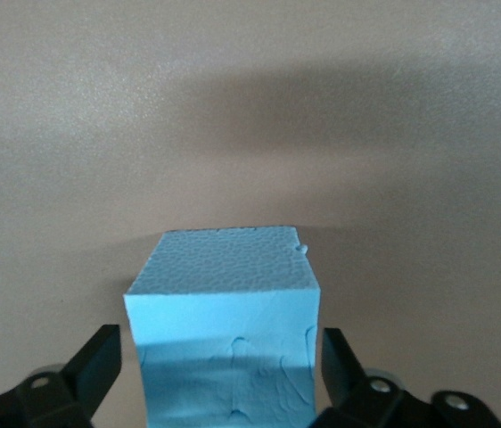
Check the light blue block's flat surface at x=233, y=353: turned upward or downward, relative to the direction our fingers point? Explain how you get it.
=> Normal (right, down, forward): [0.03, 0.27, -0.96]
Fingers: [-0.02, -0.08, 1.00]
Result: Down.
